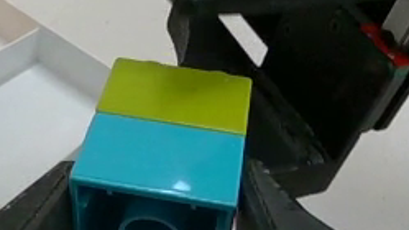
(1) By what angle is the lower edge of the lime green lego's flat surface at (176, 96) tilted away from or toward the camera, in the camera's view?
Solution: 52 degrees toward the camera
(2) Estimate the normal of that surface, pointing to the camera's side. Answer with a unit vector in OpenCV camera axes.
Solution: [0.12, -0.77, -0.63]
